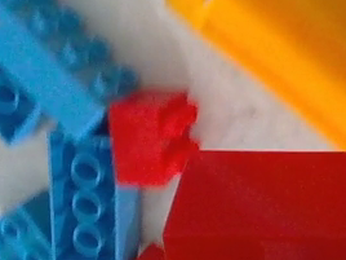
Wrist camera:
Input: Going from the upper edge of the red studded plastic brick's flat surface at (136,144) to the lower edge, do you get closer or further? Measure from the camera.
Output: further
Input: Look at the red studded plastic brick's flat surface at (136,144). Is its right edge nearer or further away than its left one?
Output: nearer
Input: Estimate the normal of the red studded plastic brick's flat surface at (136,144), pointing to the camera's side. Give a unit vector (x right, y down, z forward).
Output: [-0.33, 0.27, -0.90]
